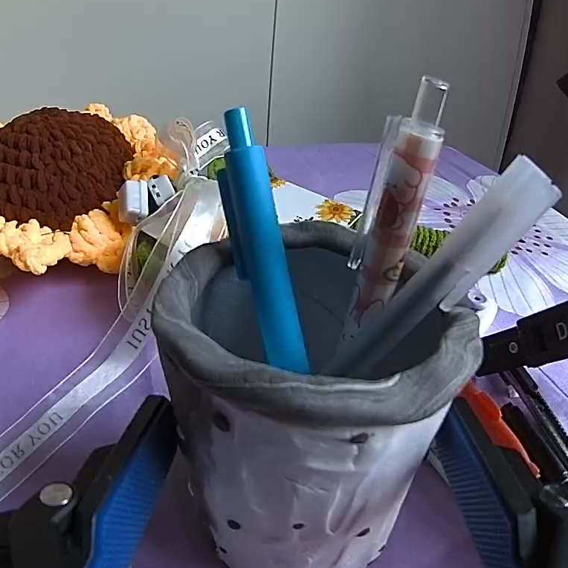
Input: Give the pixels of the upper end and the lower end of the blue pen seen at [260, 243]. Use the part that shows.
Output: [232, 108] and [290, 377]
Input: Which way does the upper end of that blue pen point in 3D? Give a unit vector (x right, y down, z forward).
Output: (-0.21, -0.96, -0.17)
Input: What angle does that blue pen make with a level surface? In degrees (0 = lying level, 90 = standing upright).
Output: 61°.
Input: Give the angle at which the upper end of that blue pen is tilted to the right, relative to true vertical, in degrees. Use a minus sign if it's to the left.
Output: -16
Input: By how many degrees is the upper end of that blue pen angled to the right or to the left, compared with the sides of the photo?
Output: 12° left.
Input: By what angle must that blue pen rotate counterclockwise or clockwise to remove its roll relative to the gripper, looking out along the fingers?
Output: Turn it 12° CW.
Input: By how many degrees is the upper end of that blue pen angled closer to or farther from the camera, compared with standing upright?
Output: 26° farther.
